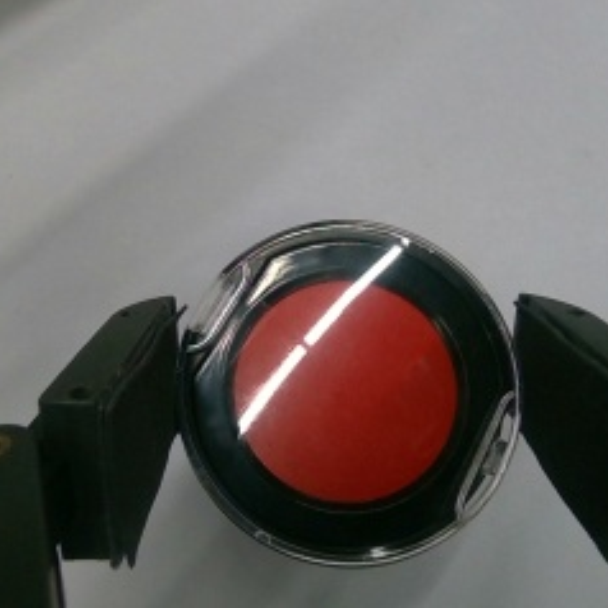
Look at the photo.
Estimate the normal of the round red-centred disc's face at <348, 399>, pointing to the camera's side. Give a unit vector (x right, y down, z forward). [0.04, -0.33, -0.94]
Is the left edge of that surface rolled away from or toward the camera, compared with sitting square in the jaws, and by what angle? 1° toward the camera.
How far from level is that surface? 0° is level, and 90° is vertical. 6°.
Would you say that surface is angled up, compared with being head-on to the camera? Yes.
